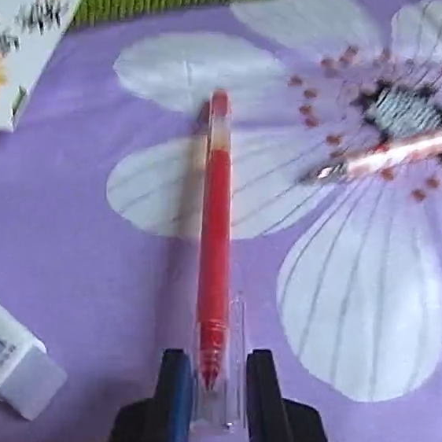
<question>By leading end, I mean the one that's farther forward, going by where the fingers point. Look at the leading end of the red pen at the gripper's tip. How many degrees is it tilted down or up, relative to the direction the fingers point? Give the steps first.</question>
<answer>Ends: upper (219,90); lower (211,389)
Axis, lower to upper (right, down, forward): (0.02, -0.79, 0.62)
Fingers: (0.00, -0.22, 0.98)
Result: 39 degrees up.</answer>
